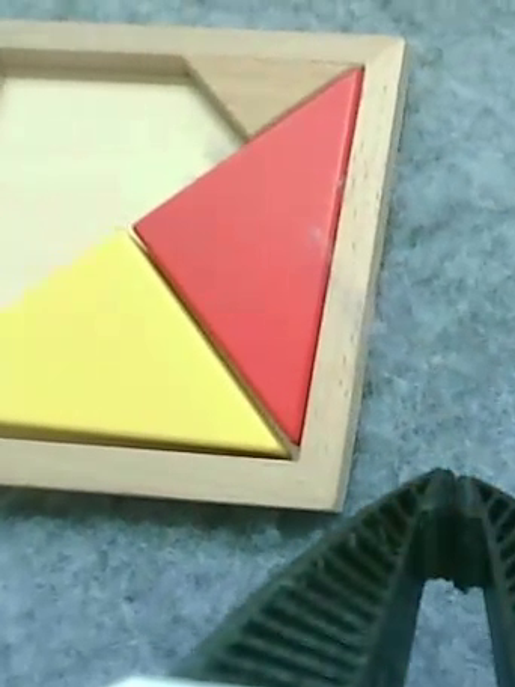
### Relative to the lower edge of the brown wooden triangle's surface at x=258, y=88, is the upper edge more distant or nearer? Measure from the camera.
more distant

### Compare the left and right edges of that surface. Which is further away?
left

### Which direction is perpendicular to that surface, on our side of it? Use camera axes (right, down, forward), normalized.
x=-0.35, y=-0.33, z=-0.88

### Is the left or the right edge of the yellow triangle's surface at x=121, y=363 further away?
left

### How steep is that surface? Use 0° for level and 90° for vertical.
1°

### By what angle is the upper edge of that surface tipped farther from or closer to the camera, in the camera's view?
farther by 18°

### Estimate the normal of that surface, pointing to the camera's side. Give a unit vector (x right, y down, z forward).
x=-0.35, y=-0.30, z=-0.89

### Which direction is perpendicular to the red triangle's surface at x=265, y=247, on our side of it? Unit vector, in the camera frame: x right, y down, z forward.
x=-0.33, y=-0.31, z=-0.89

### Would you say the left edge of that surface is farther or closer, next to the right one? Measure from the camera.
farther

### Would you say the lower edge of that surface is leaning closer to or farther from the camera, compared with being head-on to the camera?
closer

